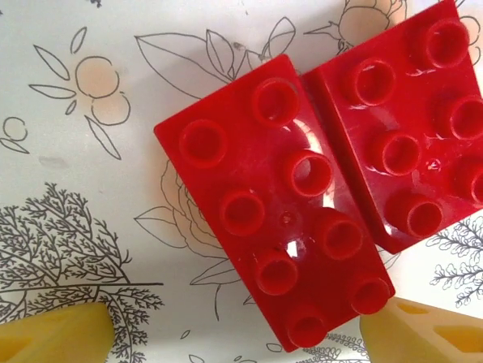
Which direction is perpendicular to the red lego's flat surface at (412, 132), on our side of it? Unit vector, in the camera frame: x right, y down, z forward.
x=0.10, y=0.20, z=-0.97
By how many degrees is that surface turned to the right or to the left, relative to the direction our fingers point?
right by 4°
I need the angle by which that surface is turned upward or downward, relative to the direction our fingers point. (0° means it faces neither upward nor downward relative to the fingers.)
up by 11°
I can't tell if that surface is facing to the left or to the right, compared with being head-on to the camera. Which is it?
right
